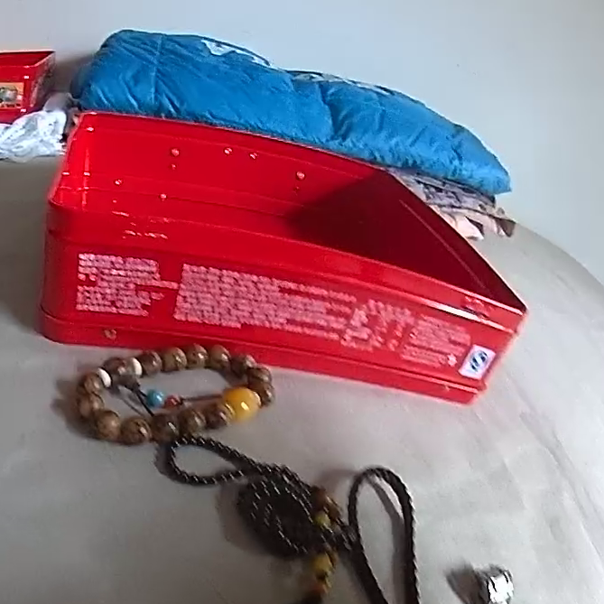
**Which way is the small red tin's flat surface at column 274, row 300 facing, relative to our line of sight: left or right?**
right

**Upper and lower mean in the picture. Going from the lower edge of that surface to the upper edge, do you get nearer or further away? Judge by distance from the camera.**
nearer

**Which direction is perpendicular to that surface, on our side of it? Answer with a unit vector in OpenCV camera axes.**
[0.23, 0.49, -0.84]

